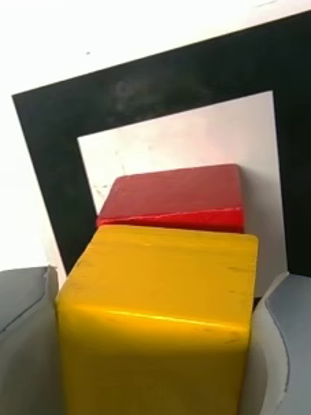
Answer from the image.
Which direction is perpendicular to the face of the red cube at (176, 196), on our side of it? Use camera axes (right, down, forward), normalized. (-0.11, -0.94, -0.34)
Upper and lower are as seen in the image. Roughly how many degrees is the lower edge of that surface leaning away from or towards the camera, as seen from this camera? 71° towards the camera
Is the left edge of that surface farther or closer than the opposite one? farther
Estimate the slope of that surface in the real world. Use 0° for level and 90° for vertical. 90°
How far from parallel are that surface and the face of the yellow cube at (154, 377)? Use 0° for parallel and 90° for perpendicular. 87°
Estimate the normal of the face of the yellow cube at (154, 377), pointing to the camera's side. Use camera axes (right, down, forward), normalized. (-0.17, 0.30, -0.94)
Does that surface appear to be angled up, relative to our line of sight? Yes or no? no
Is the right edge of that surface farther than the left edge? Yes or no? no
